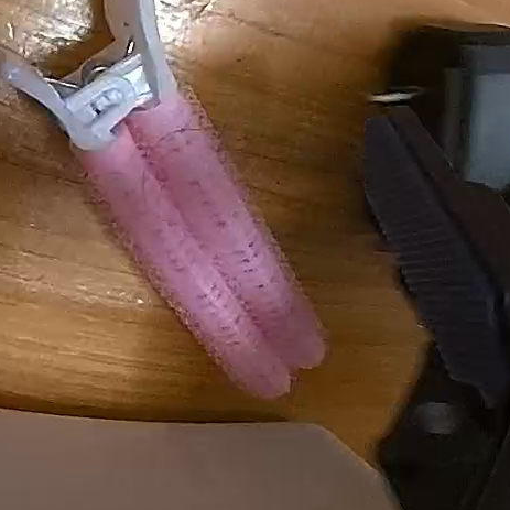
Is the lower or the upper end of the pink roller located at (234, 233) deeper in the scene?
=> The lower end
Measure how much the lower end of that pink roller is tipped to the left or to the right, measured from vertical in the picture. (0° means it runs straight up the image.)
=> 29° to the right
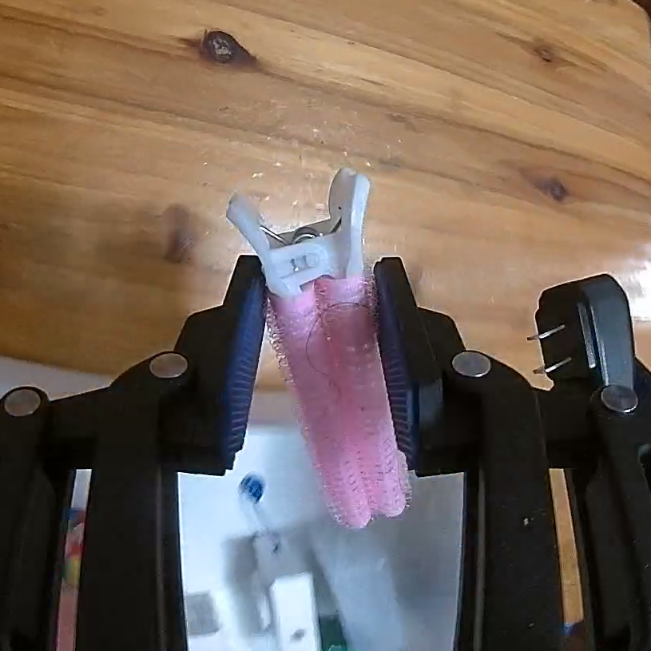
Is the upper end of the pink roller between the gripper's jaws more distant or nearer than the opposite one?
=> Nearer
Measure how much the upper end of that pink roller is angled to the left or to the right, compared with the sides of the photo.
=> 14° to the left
